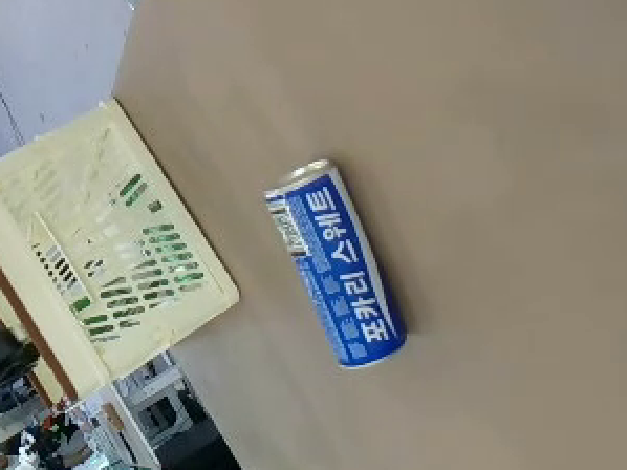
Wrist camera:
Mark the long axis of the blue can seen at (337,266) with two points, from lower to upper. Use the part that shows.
(376,362) and (294,170)
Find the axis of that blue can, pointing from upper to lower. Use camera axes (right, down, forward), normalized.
(0.39, 0.90, 0.20)
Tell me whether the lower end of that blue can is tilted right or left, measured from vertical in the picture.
Right
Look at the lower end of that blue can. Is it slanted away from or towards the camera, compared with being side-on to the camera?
Away
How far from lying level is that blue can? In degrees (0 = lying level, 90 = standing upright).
0°
